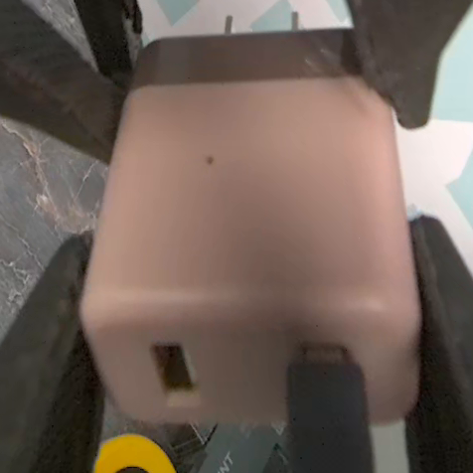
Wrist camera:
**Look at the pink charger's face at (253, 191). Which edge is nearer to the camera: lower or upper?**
Lower

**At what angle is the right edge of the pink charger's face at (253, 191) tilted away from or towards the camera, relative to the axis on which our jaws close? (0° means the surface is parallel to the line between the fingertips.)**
6° towards

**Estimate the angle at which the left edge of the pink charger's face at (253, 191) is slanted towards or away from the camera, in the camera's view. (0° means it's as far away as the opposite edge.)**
5° away

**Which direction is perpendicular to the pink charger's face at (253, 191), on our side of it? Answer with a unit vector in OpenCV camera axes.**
x=-0.10, y=-0.46, z=-0.88

